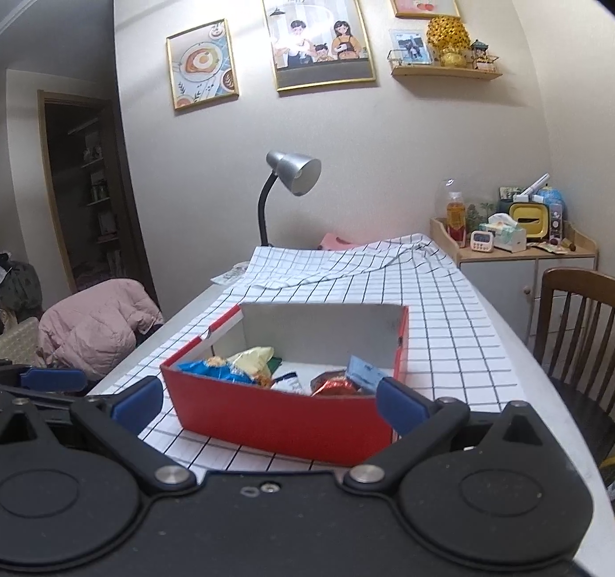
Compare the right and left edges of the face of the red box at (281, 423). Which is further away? Left
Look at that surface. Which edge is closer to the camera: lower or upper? Upper
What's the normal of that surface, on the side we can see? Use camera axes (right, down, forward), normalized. [-0.31, 0.41, -0.86]
